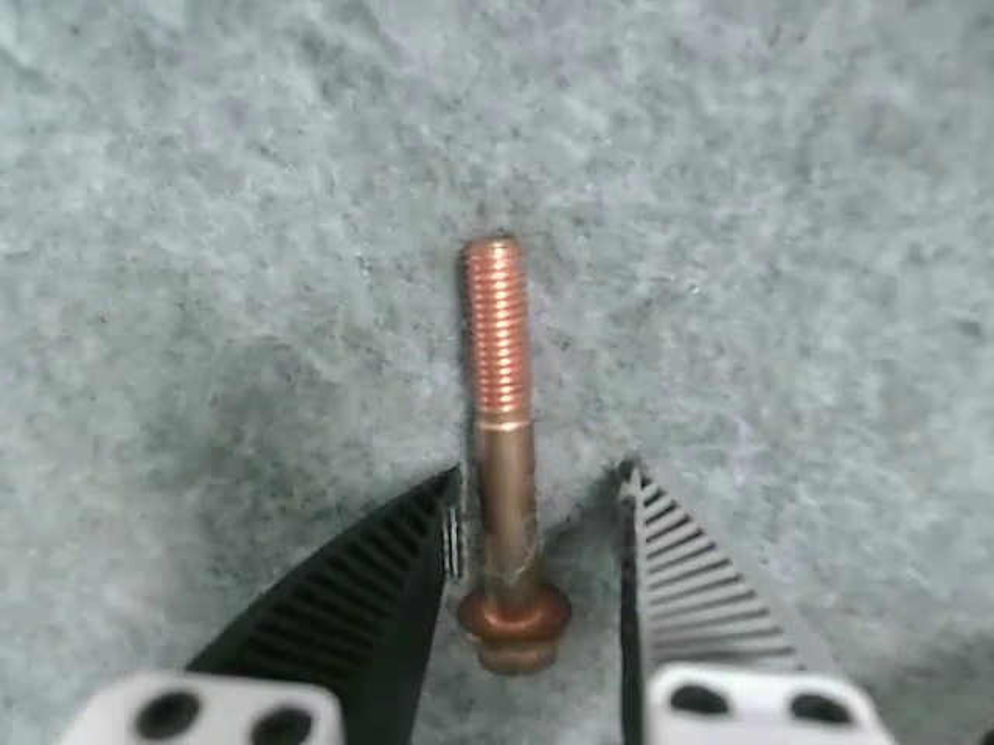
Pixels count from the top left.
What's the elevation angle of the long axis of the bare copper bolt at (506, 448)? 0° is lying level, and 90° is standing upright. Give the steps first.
Ends: upper (494, 238); lower (518, 674)
Axis, lower to upper (right, down, forward): x=-0.06, y=-0.96, z=-0.28
Up: x=-0.14, y=0.35, z=-0.92
Result: 4°

